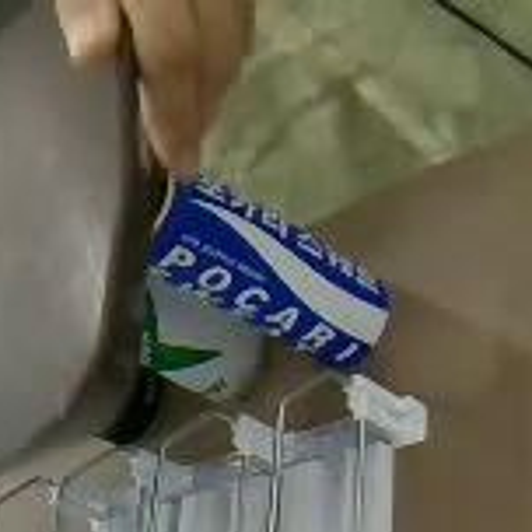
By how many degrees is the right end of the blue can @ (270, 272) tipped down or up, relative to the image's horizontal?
32° down

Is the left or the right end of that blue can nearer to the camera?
The left end

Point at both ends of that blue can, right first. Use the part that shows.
(375, 341) and (163, 208)

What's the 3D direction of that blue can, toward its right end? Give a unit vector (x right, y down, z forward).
x=0.74, y=0.44, z=0.51

